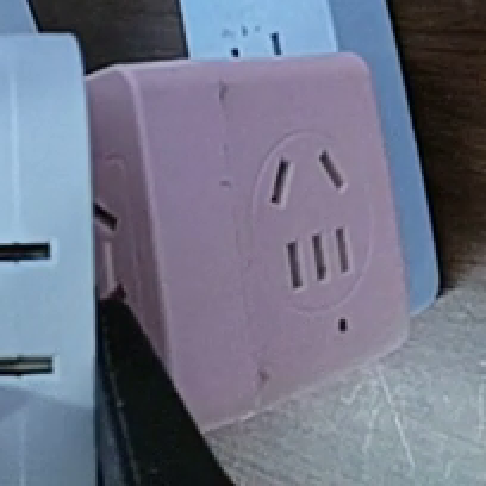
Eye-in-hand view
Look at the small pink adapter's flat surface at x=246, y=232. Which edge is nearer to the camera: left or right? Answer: the left edge
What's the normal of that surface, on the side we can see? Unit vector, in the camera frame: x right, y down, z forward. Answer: (0.70, -0.04, -0.72)
